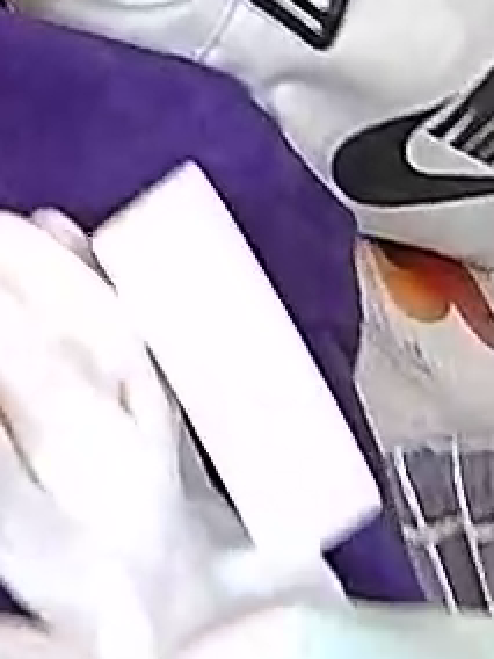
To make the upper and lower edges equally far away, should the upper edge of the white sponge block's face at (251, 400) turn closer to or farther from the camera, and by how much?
Turn it 7° farther from the camera.
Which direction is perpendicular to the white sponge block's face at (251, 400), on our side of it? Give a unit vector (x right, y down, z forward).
x=0.04, y=0.08, z=-1.00
